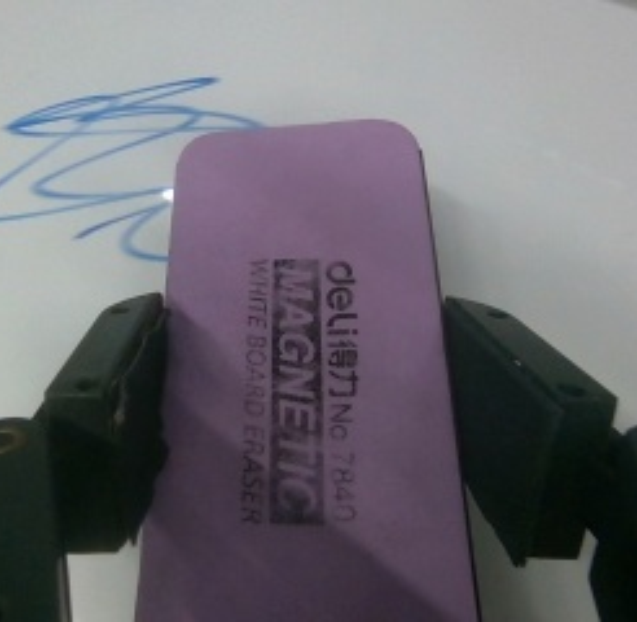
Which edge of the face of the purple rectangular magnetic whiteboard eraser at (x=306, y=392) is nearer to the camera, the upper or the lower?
lower
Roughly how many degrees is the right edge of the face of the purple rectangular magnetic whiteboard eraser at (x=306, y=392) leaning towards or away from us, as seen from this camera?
1° away
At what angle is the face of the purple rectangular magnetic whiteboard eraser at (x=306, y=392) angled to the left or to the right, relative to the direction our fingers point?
7° left
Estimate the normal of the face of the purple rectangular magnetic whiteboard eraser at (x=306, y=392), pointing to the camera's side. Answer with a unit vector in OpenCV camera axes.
(0.03, -0.34, -0.94)
